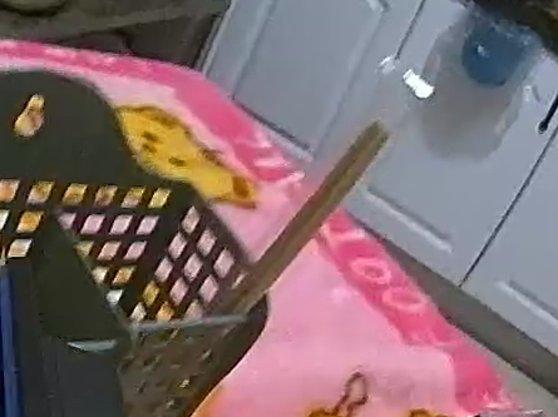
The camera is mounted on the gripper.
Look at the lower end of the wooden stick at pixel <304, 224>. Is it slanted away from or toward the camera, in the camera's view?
away from the camera
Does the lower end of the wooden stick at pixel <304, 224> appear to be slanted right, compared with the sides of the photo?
no
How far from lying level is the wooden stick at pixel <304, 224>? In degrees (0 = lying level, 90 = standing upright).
79°
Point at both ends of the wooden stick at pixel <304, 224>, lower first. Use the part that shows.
<221, 321> and <382, 124>
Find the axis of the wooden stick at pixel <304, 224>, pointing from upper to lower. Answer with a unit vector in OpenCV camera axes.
x=-0.60, y=0.74, z=0.31
